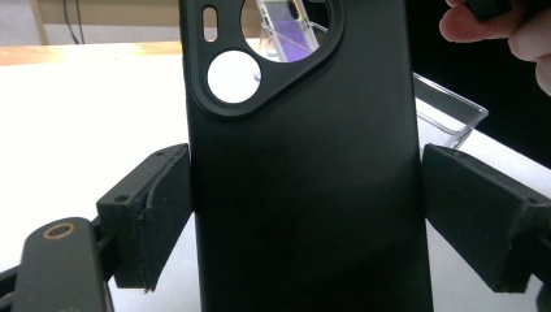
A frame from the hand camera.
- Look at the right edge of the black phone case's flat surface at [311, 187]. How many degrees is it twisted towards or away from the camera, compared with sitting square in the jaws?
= towards the camera by 2°
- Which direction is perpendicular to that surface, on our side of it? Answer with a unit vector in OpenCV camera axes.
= (-0.03, -0.10, -0.99)
